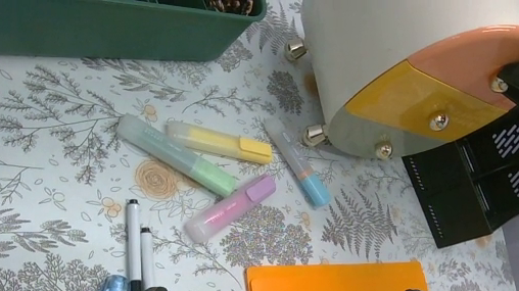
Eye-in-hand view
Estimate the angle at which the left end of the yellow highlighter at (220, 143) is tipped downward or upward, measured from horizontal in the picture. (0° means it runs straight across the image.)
up by 14°
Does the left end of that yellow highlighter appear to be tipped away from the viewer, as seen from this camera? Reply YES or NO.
NO
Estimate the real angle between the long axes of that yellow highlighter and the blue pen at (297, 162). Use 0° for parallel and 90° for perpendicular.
54°
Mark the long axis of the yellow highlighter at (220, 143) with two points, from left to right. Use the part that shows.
(166, 130) and (272, 156)
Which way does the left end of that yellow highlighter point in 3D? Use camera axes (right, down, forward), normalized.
[-0.86, -0.21, -0.46]
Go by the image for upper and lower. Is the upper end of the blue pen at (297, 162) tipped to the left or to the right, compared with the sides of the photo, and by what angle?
left by 32°
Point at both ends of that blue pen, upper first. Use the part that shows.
(269, 117) and (325, 205)
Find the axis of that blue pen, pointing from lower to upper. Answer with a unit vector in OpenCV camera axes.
[-0.54, -0.83, 0.13]
